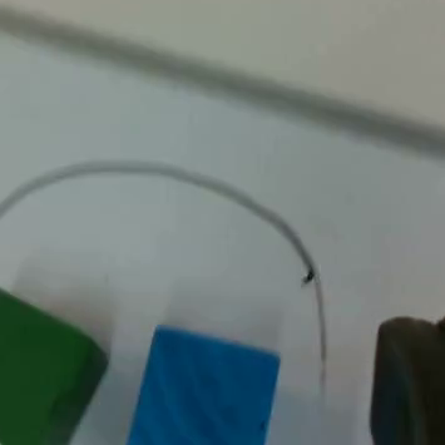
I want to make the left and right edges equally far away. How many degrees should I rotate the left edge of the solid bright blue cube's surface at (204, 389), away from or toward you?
Turn it away from me by 1°
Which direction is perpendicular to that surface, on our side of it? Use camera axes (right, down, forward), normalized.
(0.03, -0.30, -0.95)
